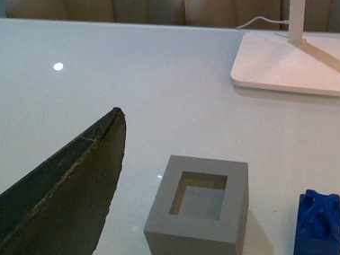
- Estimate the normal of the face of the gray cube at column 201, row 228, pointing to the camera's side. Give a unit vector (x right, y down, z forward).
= x=-0.16, y=-0.68, z=-0.72
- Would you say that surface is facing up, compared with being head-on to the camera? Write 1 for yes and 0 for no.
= 1
